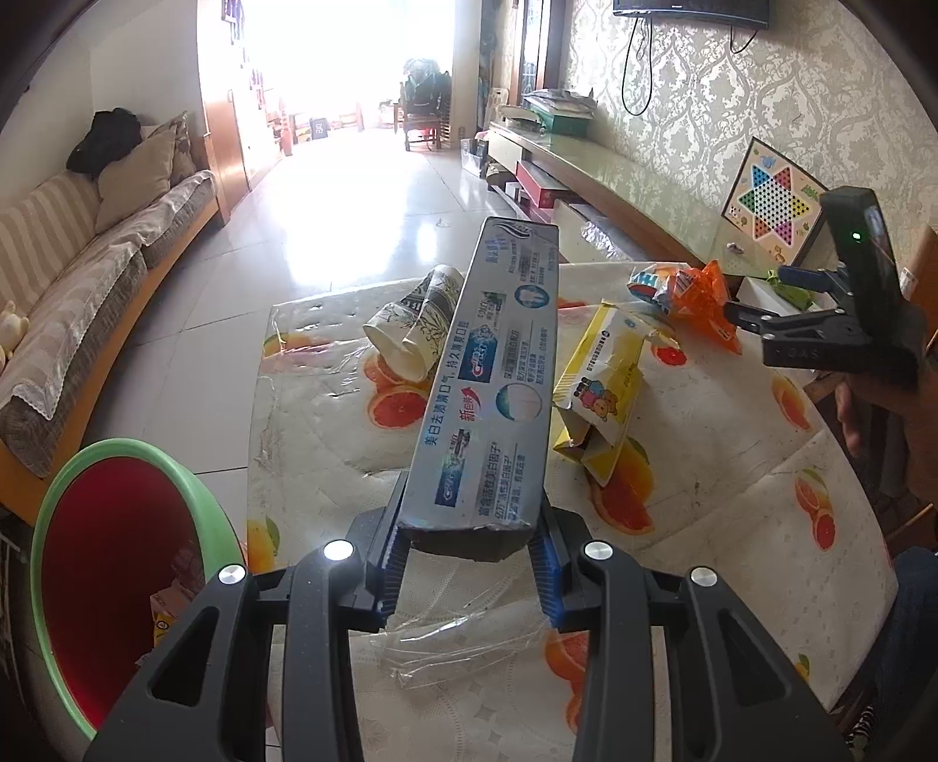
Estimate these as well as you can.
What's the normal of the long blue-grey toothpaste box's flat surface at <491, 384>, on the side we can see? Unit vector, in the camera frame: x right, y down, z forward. x=0.00, y=-0.56, z=-0.83
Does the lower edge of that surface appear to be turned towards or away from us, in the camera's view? towards
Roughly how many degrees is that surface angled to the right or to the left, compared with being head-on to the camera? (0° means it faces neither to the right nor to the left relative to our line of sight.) right by 4 degrees
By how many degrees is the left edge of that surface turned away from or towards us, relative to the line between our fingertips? away by 1 degree
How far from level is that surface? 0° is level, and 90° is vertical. 8 degrees
